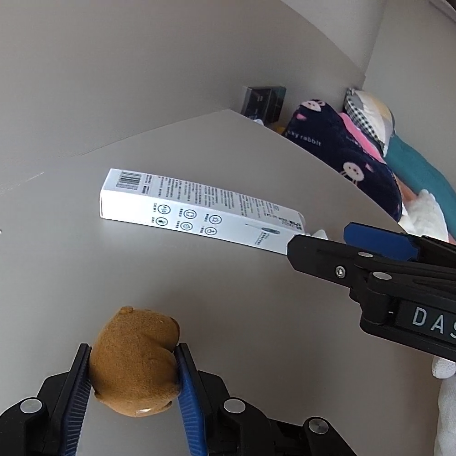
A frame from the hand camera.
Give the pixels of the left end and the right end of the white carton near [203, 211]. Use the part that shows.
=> [100, 192] and [303, 238]
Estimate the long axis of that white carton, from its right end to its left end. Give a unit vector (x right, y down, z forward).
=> [-0.95, -0.22, -0.23]
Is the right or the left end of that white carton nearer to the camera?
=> left
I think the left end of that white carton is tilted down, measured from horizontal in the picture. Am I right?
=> no
